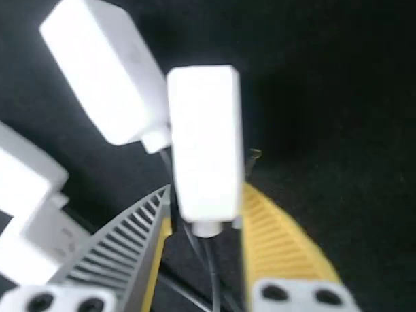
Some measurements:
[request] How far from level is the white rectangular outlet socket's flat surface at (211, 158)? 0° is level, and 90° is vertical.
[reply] 11°
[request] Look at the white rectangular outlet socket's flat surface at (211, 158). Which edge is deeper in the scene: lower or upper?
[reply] lower
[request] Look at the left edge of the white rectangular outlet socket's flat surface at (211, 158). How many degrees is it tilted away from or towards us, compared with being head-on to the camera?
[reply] 3° towards
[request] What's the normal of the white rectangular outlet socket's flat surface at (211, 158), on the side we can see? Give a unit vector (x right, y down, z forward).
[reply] [0.05, 0.27, -0.96]
